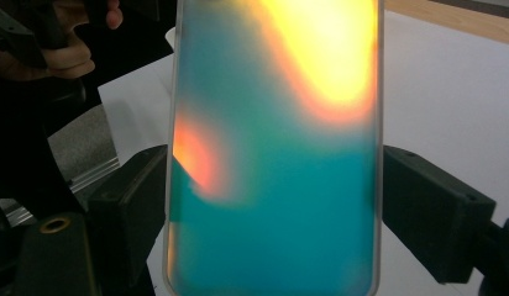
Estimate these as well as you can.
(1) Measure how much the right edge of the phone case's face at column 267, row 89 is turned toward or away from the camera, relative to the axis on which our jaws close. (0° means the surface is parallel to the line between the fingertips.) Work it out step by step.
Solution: Normal (right, down, forward): [0.01, -0.06, -1.00]
Line between the fingertips: [1.00, 0.01, 0.04]
Result: Toward the camera by 2°.
